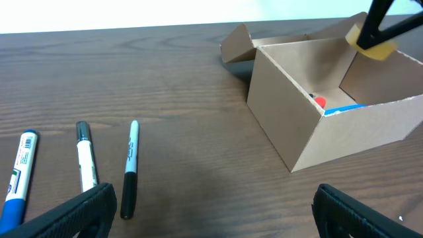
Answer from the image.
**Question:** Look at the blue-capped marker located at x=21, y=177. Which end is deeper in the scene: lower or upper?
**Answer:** the upper end

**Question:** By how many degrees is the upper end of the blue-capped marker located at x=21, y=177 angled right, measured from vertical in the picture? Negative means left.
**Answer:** 10

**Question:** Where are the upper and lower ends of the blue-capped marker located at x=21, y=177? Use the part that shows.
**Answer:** x=29, y=129 and x=10, y=231

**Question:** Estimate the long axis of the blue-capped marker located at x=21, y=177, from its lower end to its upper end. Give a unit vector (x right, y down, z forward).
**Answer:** [-0.40, -0.68, 0.62]

